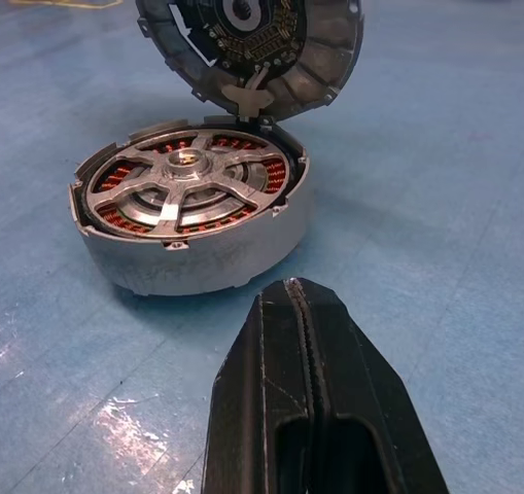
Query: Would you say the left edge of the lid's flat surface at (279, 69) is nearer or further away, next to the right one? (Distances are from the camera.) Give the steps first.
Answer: Normal (right, down, forward): x=-0.48, y=0.45, z=-0.75
Result: Further away.
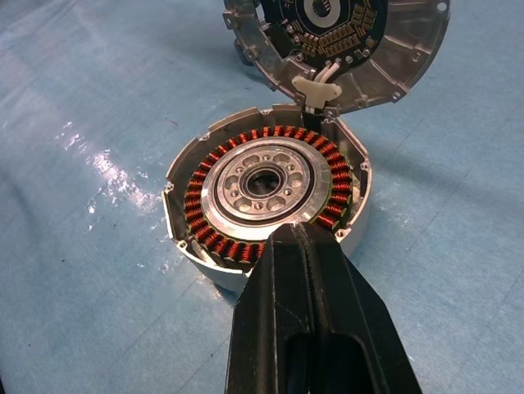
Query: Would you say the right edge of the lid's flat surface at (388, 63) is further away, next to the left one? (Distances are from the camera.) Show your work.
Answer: Normal (right, down, forward): x=-0.60, y=0.59, z=-0.54
Result: No.
